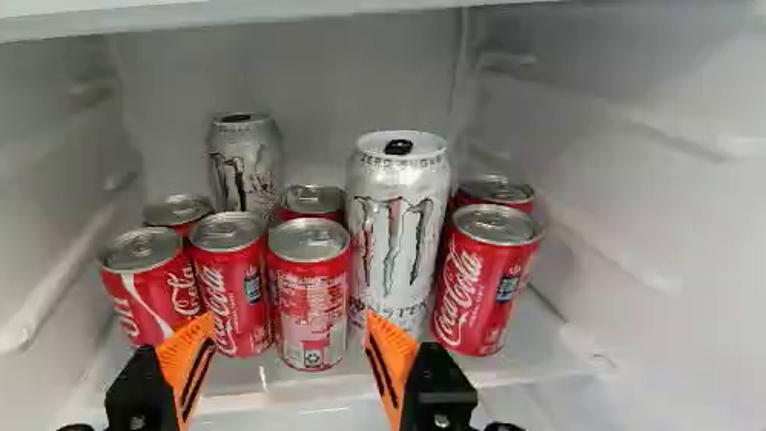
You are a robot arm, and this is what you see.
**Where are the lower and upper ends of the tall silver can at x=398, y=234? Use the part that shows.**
x=387, y=331 and x=408, y=131

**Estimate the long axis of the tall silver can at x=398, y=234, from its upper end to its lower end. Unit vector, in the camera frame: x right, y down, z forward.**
(-0.06, 0.93, 0.37)

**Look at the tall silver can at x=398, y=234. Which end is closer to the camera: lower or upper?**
Upper.

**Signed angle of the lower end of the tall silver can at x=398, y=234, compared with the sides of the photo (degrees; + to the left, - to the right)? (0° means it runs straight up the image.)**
6

